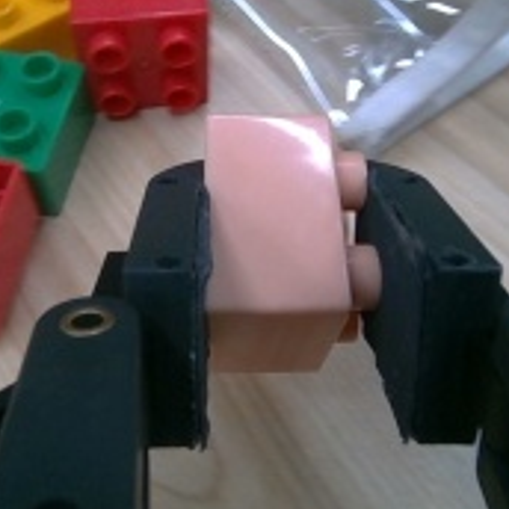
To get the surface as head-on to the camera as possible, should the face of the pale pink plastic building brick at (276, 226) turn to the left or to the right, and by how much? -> turn it left by 3 degrees
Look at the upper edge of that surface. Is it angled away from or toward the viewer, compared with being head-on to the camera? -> away
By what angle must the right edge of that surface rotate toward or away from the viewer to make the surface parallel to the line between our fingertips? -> turn it away from the viewer by 1 degree
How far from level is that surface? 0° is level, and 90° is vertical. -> 3 degrees
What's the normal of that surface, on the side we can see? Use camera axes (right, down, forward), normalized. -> [0.02, -0.41, -0.91]
